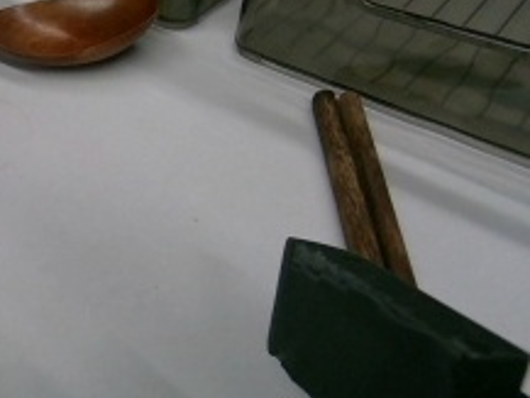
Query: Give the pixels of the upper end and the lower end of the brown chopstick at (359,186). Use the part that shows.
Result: (329,88) and (391,288)
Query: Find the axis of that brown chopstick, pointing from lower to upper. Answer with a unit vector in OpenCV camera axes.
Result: [-0.13, -0.77, 0.62]
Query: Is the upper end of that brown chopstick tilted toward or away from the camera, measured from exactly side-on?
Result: away
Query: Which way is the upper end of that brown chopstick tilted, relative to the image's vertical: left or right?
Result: left
